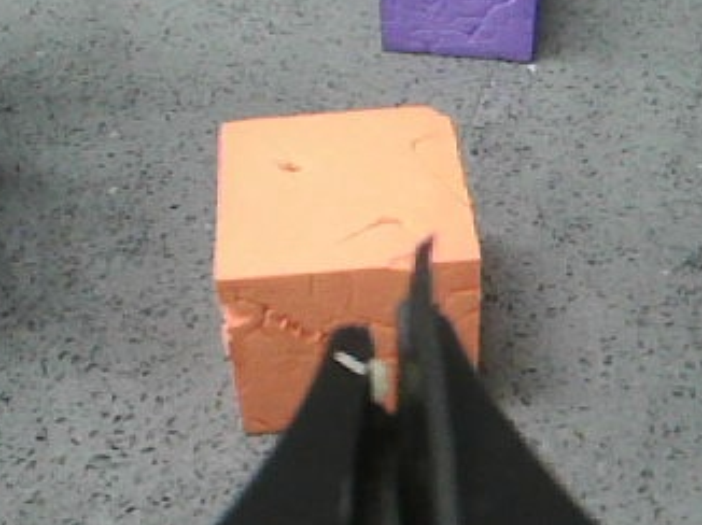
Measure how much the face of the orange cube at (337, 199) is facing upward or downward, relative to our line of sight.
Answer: up by 47°
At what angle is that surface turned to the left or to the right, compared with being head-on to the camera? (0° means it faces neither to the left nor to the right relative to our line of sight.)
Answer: left by 4°
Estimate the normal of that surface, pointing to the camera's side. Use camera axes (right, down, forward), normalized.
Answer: x=-0.03, y=-0.69, z=-0.73
